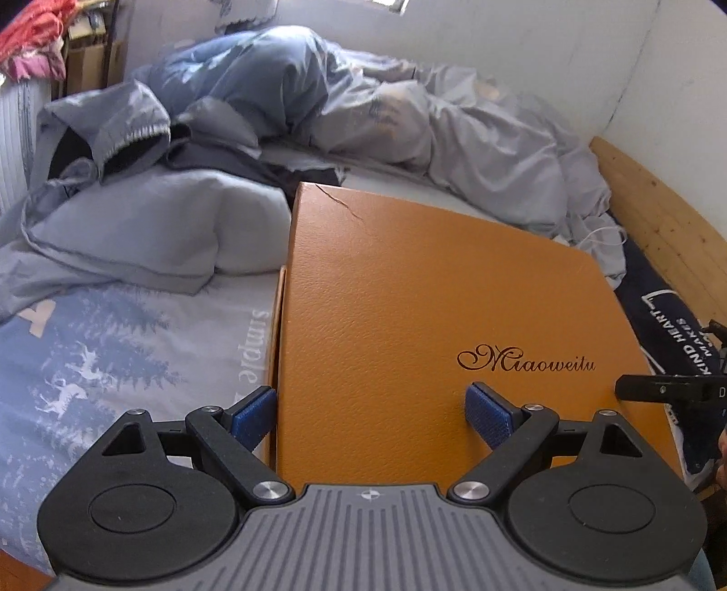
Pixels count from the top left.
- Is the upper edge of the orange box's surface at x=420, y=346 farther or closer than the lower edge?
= farther
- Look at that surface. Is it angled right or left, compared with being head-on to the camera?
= right
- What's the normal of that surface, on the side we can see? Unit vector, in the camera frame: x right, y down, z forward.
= x=0.26, y=-0.61, z=-0.75
